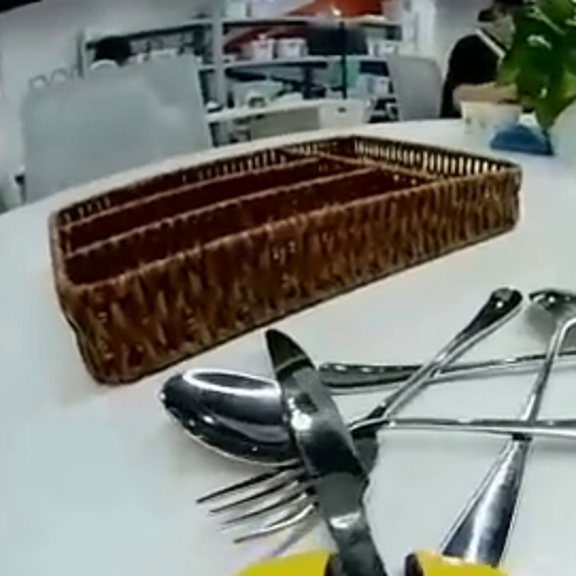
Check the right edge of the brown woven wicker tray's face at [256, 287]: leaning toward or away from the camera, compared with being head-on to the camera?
away

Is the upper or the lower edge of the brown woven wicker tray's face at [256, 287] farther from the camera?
lower

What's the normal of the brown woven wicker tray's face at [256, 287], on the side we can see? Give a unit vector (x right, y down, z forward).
(0.51, 0.30, -0.81)

